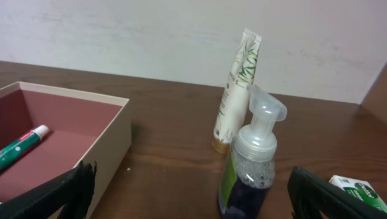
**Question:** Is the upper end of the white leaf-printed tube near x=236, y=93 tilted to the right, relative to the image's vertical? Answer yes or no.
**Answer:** Yes

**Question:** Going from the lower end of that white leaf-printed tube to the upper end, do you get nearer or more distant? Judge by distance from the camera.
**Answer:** Nearer

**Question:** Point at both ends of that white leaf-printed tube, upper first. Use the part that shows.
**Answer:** x=254, y=30 and x=219, y=152

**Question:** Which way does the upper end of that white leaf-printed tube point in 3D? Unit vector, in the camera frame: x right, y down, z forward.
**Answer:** (0.17, -0.87, -0.46)

